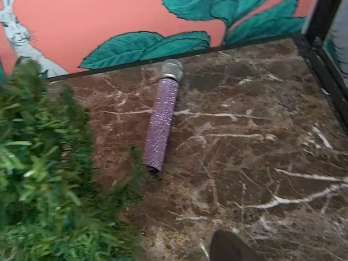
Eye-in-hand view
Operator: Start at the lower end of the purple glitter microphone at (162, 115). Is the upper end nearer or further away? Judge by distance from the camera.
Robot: Further away
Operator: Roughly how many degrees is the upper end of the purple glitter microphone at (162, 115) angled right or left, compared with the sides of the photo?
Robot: 12 deg right
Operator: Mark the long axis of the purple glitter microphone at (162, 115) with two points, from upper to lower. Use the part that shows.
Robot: (174, 59) and (150, 170)
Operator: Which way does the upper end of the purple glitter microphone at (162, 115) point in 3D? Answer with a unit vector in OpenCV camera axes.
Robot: (0.18, -0.87, 0.45)
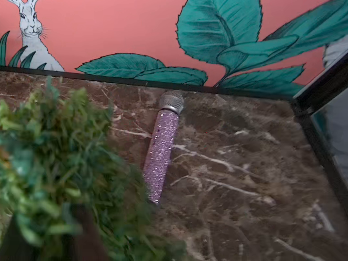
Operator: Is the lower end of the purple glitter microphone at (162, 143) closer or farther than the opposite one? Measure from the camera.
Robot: Closer
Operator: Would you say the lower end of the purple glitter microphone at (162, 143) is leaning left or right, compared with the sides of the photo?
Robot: Left
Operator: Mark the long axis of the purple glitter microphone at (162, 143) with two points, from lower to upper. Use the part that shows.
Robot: (149, 200) and (174, 90)
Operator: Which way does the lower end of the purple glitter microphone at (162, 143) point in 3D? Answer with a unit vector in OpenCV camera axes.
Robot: (-0.22, 0.84, -0.50)
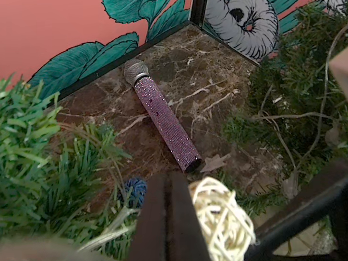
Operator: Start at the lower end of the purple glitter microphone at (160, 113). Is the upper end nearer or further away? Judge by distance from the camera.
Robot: Further away
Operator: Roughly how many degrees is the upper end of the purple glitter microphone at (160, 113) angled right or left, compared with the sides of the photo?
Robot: 30 deg left
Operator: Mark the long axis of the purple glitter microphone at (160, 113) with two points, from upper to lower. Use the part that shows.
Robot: (129, 60) and (194, 170)
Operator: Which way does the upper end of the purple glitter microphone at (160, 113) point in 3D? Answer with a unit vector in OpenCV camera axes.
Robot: (-0.50, -0.74, 0.44)
